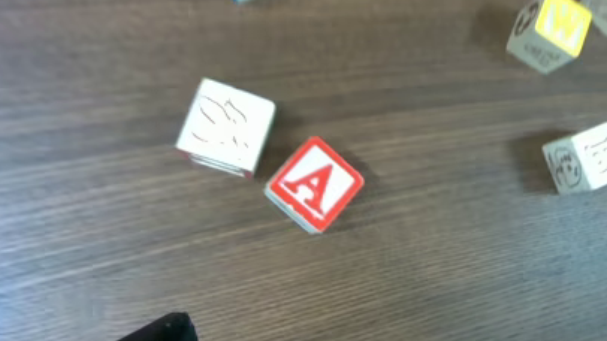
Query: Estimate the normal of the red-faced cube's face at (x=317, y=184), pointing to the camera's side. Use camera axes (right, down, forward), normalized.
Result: [0.10, -0.13, -0.99]
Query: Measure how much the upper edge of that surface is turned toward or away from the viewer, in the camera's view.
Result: 6° away
